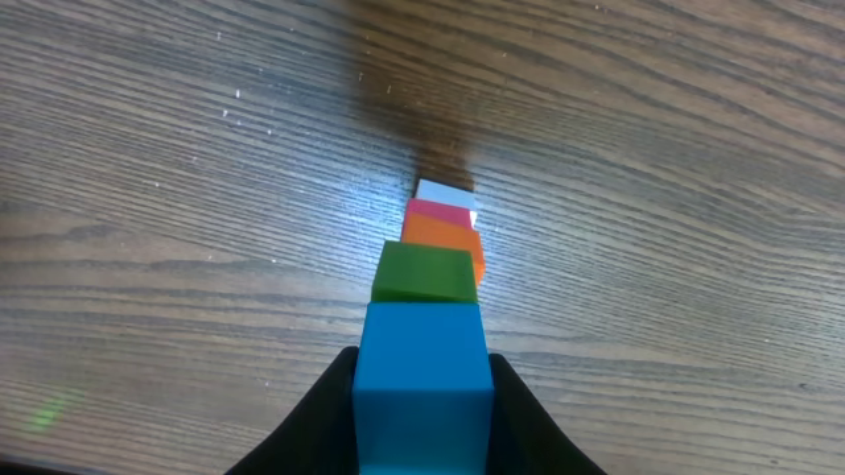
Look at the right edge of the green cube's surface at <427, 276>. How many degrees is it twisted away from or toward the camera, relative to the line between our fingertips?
1° away
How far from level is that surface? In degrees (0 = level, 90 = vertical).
82°
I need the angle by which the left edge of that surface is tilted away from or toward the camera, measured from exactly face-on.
4° toward
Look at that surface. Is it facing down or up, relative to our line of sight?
Up
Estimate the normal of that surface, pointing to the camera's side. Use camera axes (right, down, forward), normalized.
(0.04, -0.85, -0.53)
